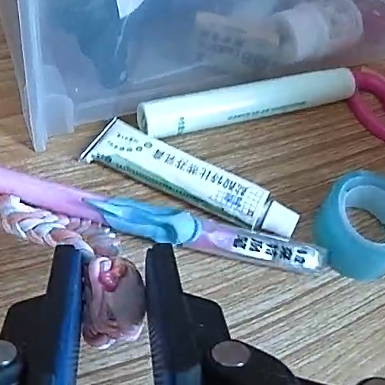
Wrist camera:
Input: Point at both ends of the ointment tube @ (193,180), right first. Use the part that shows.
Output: (295,227) and (91,133)
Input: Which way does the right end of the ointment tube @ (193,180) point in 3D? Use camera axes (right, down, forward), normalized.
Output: x=0.88, y=0.42, z=-0.22
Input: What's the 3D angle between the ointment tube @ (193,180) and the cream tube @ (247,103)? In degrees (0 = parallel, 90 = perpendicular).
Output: 51 degrees
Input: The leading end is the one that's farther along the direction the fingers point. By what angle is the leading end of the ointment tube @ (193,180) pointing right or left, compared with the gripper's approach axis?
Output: left by 60 degrees
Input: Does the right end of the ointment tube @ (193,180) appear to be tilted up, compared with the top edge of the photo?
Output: no
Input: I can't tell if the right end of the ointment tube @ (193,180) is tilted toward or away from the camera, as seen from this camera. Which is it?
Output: toward
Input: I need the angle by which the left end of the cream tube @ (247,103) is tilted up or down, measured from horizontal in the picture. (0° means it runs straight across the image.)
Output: down by 12 degrees
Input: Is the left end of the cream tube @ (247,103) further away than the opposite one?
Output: no
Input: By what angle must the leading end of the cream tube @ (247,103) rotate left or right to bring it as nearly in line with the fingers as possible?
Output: turn it left by 75 degrees
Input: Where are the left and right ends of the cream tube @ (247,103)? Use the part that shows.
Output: (139,126) and (355,80)
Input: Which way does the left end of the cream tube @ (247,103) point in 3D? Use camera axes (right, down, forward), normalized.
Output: x=-0.91, y=0.24, z=-0.34
